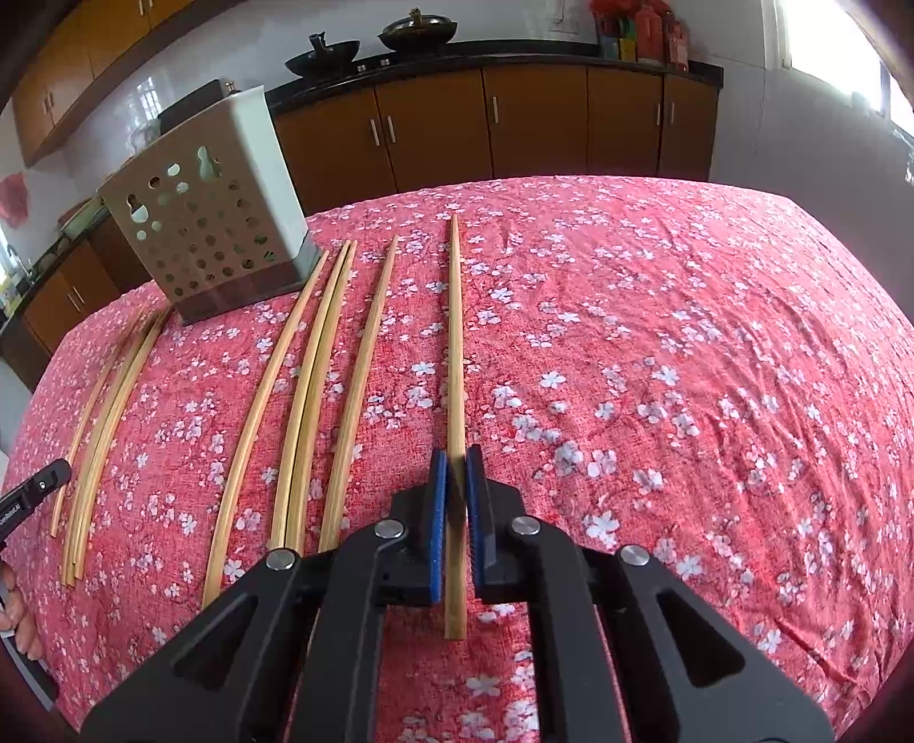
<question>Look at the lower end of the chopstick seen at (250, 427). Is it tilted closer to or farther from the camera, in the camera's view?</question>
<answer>Closer to the camera</answer>
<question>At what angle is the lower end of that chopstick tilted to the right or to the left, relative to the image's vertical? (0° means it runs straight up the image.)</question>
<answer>18° to the left</answer>
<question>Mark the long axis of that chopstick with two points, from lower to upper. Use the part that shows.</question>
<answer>(209, 609) and (327, 254)</answer>
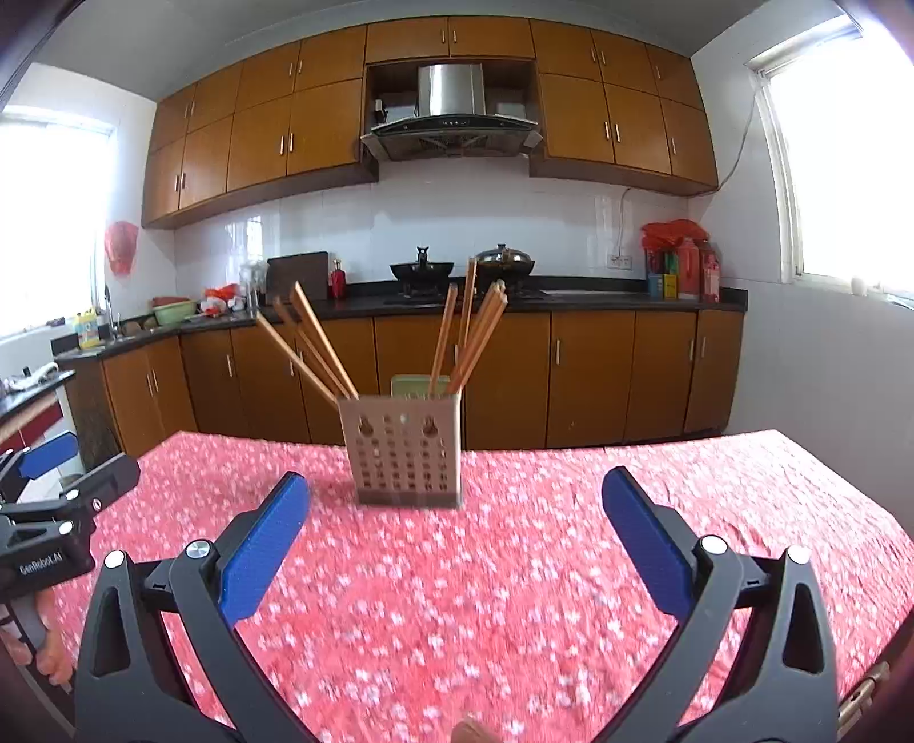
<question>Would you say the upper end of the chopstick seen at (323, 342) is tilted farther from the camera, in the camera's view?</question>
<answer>No</answer>
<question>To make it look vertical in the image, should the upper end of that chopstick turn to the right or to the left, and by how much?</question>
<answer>Turn it 30° to the right</answer>
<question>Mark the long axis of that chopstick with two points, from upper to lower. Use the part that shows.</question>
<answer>(291, 284) and (357, 398)</answer>
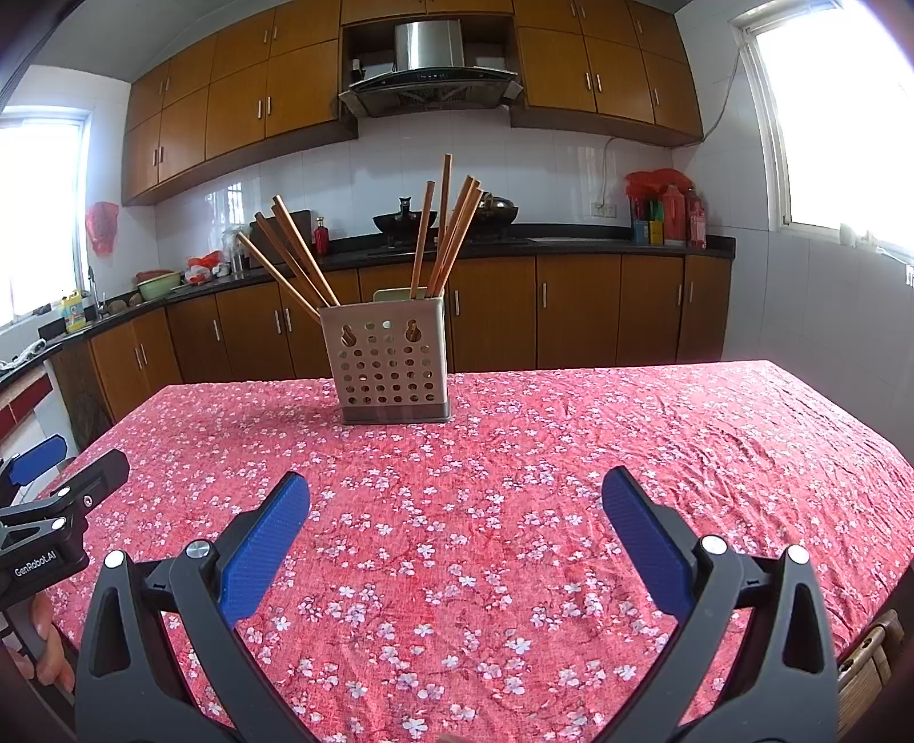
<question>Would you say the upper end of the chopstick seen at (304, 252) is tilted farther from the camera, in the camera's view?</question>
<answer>No</answer>
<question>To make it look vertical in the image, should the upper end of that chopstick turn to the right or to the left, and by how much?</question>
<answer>Turn it 31° to the right</answer>
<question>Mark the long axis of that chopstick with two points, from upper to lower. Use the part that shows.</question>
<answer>(272, 198) and (338, 306)</answer>
